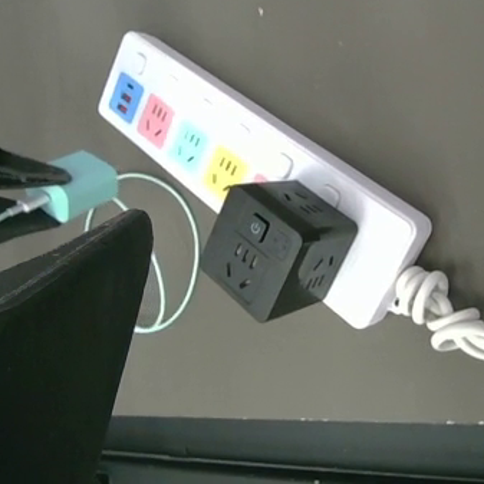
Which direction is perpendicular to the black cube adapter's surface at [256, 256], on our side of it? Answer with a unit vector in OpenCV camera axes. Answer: [-0.62, 0.14, -0.77]
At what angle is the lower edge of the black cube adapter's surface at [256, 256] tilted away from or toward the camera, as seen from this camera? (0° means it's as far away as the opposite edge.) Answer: Away from the camera by 12 degrees
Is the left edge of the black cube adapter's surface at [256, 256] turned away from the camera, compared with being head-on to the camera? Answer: Yes
